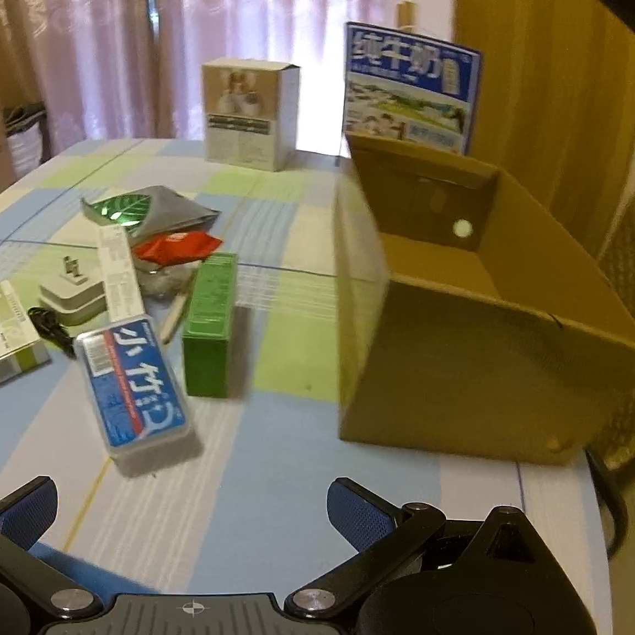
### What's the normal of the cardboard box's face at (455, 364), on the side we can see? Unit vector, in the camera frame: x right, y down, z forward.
x=-0.03, y=0.60, z=-0.80

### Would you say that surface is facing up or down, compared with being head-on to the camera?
Down.

